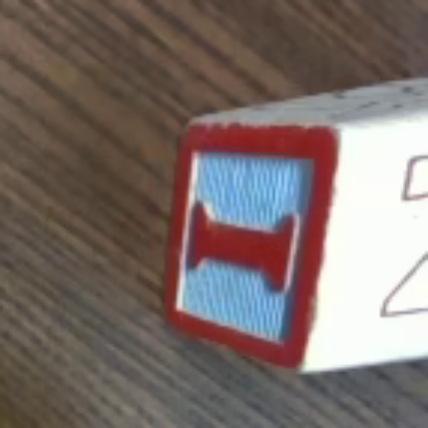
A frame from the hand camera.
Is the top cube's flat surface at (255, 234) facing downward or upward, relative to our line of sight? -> Downward.
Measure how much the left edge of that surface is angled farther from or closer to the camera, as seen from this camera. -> Farther from the camera by 56 degrees.
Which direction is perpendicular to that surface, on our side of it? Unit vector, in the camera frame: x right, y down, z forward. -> x=-0.84, y=0.10, z=-0.53
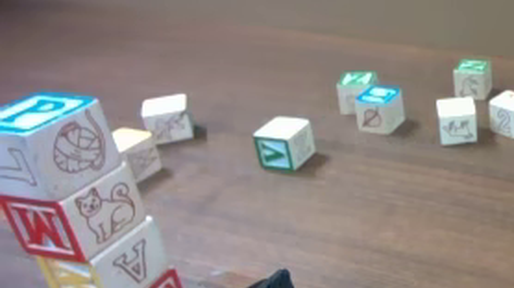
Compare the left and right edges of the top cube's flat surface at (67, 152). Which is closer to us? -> The left edge.
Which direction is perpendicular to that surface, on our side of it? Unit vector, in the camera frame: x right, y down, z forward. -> x=0.78, y=0.13, z=-0.62
